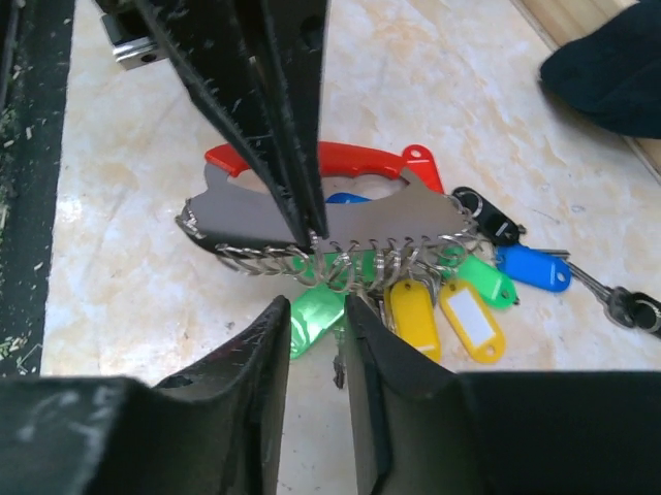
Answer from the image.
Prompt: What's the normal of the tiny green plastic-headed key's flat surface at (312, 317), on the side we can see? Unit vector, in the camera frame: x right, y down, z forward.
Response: [0.09, -0.28, -0.96]

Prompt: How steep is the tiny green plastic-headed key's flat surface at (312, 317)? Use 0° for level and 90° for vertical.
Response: 6°

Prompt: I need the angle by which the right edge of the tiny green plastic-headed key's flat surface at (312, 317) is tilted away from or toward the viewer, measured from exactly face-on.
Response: Away by 3°

